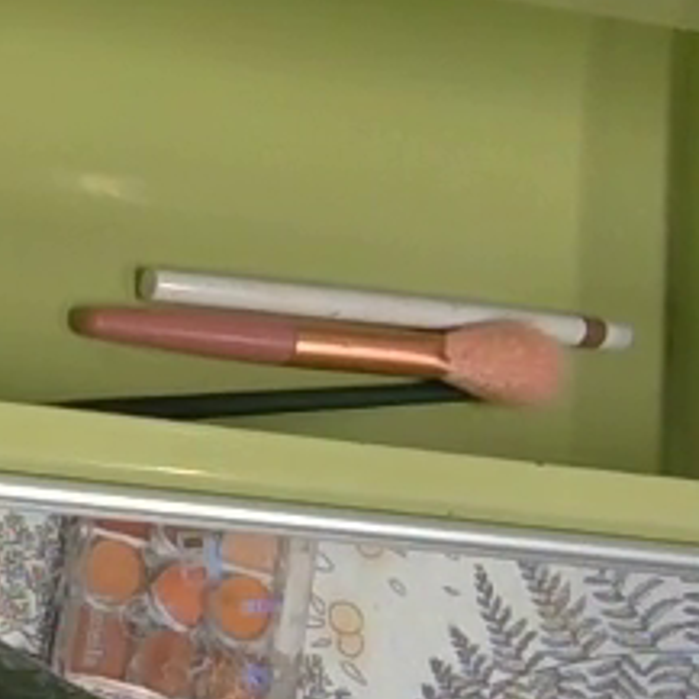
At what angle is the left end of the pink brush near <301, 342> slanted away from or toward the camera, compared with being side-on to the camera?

Toward the camera by 34°.

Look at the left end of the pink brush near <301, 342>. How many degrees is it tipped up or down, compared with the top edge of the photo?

Up by 6°.

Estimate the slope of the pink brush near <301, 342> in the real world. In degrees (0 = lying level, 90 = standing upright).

3°.

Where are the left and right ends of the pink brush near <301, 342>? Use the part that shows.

<71, 318> and <567, 369>

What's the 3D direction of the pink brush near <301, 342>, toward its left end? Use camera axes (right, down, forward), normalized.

(-0.82, -0.11, -0.57)

